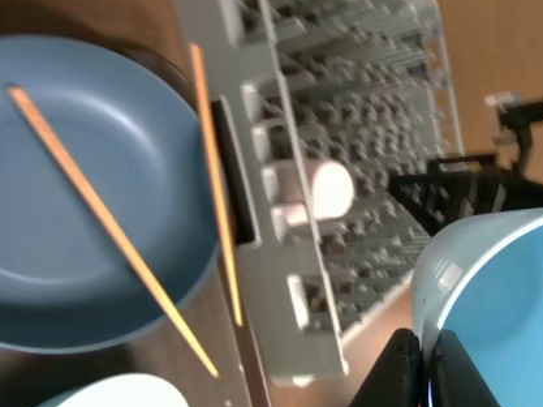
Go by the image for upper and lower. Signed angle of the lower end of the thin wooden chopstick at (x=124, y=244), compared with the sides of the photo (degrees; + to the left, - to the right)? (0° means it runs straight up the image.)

-35

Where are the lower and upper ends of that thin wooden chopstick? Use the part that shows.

(x=217, y=376) and (x=12, y=87)

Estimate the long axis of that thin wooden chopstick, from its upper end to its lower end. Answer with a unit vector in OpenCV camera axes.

[0.50, 0.86, 0.03]

